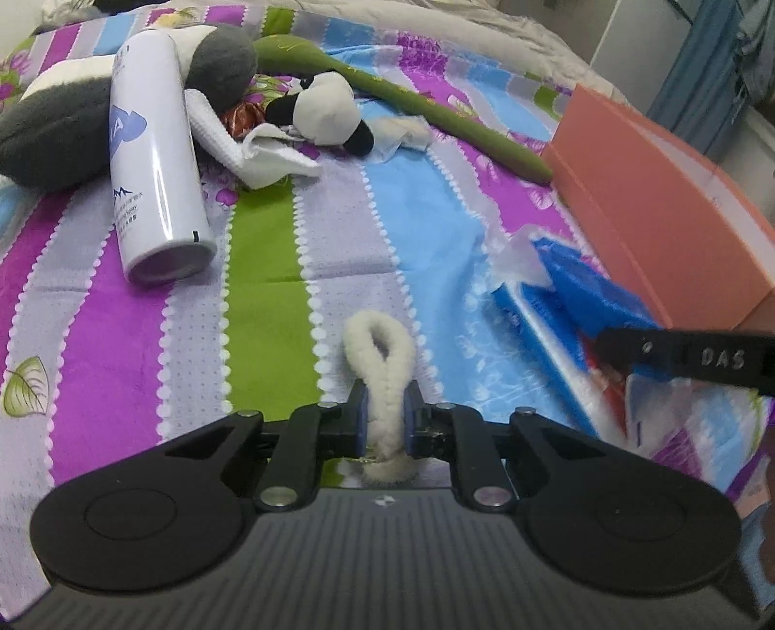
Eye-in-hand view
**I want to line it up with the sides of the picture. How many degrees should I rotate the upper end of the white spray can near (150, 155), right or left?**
turn it right by 6 deg

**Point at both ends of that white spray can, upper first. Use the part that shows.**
(147, 30) and (173, 280)

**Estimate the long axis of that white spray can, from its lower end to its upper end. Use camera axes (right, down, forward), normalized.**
[-0.38, -0.92, 0.05]

